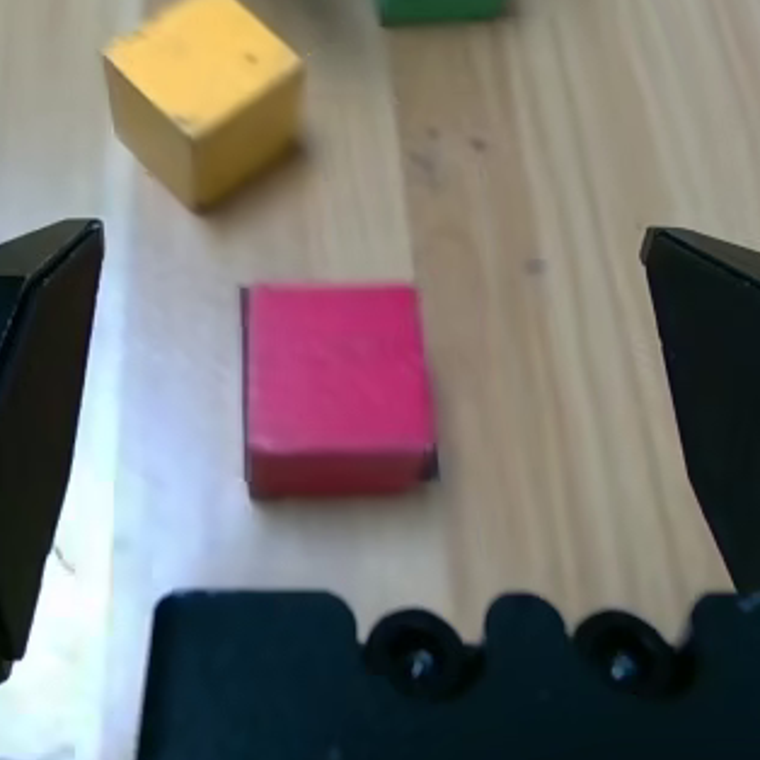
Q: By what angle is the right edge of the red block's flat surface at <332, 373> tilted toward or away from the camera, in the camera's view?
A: 5° away from the camera
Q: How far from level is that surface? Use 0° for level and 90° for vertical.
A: 3°
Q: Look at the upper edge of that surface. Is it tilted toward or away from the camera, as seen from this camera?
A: Away from the camera
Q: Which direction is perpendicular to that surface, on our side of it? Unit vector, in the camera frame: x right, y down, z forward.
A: [0.12, -0.31, -0.94]
